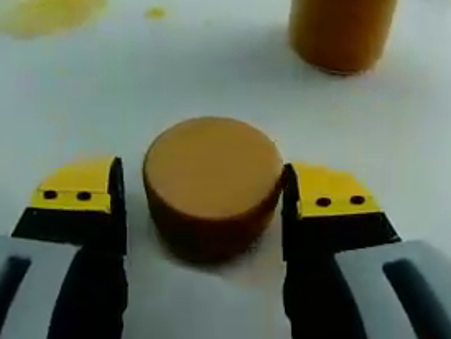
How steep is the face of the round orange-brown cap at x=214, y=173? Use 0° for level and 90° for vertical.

5 degrees.

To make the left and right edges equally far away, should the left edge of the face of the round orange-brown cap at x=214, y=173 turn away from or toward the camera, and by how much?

Turn it 6 degrees away from the camera.

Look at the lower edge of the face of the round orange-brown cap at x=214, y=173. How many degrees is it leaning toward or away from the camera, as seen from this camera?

33 degrees toward.

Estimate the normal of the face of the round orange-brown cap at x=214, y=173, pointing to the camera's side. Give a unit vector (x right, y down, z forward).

[0.11, -0.55, -0.83]

